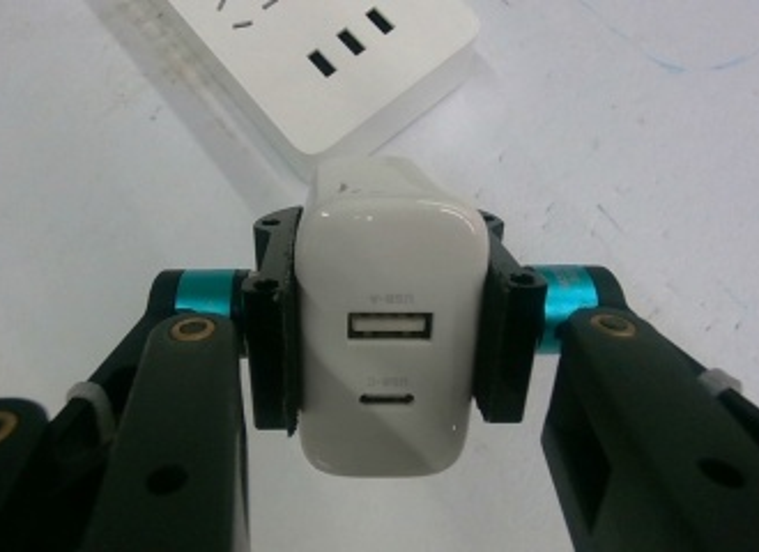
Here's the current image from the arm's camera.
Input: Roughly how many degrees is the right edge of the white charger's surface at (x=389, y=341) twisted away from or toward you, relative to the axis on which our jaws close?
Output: 1 deg toward.
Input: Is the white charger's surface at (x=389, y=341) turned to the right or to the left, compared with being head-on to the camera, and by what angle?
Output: 5 deg right.
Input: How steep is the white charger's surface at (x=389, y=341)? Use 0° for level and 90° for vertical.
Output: 30 deg.
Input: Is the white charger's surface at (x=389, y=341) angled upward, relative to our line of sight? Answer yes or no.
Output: No.
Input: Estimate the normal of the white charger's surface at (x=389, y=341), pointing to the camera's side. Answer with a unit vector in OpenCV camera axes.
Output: x=0.07, y=0.30, z=-0.95
